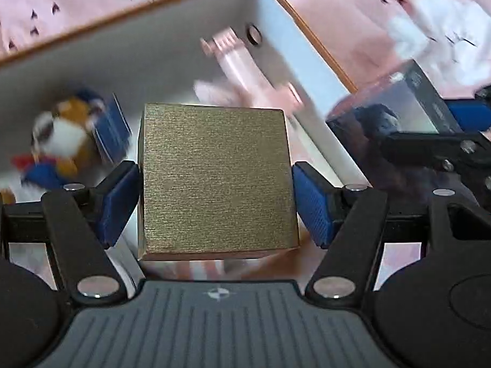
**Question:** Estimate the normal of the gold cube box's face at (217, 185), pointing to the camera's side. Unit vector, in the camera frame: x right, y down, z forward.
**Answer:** (0.24, -0.19, -0.95)

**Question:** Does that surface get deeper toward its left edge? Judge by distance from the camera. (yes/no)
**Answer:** No.

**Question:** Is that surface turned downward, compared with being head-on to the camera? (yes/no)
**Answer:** No.

